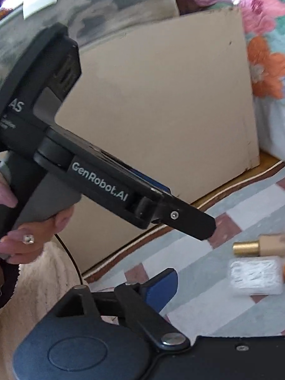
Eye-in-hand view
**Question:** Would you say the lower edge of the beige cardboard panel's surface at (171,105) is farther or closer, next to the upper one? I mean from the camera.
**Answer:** farther

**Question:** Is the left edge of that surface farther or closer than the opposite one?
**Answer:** closer

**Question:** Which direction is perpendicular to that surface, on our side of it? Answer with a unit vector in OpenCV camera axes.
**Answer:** x=0.28, y=0.47, z=-0.84

